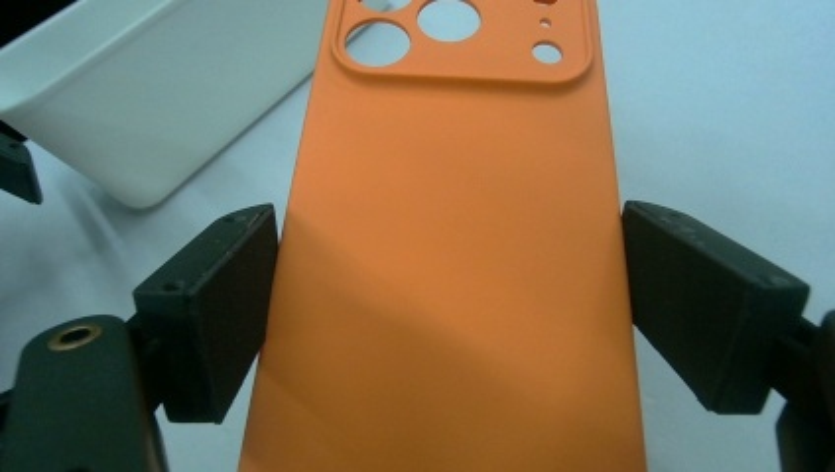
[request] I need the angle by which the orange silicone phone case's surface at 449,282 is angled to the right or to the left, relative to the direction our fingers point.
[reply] 3° left
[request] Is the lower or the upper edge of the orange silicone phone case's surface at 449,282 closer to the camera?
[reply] lower
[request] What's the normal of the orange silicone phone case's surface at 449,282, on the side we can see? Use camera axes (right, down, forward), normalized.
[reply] [-0.04, -0.28, -0.96]
